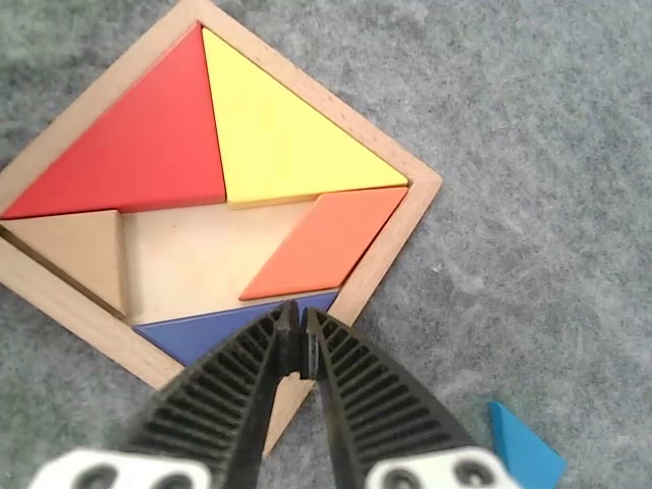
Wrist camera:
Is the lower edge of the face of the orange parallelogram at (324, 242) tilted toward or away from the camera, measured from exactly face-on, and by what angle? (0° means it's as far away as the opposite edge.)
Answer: 13° toward
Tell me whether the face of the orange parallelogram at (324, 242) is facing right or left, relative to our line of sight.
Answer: Right
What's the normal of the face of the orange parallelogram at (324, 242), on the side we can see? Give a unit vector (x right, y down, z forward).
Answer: [0.19, -0.21, -0.96]
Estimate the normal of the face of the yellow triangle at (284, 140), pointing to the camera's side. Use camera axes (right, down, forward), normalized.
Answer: [0.22, -0.21, -0.95]
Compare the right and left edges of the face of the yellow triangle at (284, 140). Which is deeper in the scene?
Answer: Right
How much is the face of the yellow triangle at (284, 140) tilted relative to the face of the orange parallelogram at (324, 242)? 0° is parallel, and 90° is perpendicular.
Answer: 2°
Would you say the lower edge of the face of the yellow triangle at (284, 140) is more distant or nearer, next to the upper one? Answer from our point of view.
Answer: Nearer
